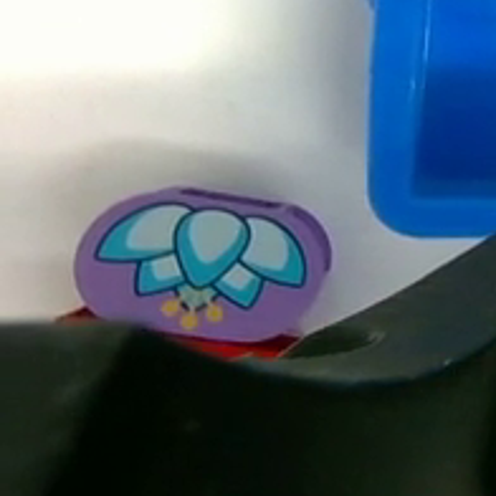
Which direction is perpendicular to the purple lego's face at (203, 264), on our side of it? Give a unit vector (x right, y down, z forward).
(-0.12, 0.09, -0.99)
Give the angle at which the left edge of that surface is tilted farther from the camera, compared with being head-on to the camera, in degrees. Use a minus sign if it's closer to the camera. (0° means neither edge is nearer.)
9
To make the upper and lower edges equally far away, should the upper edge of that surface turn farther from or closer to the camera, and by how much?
turn it farther from the camera by 6 deg
